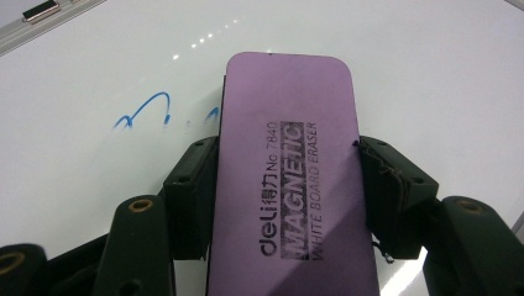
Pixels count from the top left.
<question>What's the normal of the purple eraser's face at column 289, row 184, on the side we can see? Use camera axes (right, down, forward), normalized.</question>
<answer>x=0.05, y=-0.37, z=-0.93</answer>
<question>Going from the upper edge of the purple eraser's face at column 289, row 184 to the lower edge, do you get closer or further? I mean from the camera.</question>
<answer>Closer.</answer>
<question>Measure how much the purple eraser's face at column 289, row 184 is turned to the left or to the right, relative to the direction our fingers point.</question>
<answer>Right by 4°.</answer>
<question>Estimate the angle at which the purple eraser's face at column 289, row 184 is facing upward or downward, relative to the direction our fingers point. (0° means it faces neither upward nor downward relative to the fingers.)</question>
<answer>Up by 39°.</answer>
